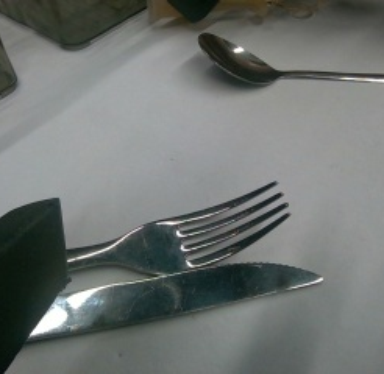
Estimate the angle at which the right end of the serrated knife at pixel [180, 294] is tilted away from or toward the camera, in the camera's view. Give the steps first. Ends: right [319, 267]; left [28, 323]
Axis, left to right (right, down, forward): x=0.98, y=-0.13, z=0.18
Result: 6° away
